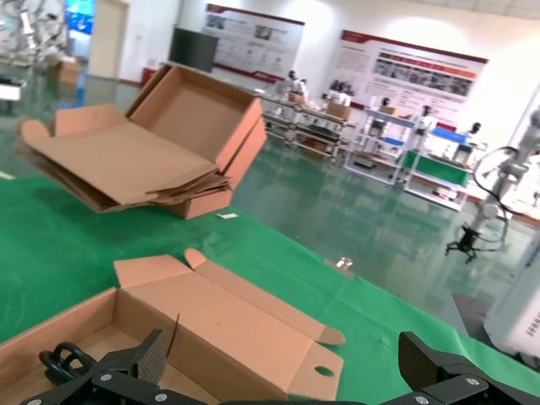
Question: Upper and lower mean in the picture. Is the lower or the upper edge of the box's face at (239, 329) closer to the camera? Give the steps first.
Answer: Normal (right, down, forward): (0.39, -0.92, -0.05)
Result: lower

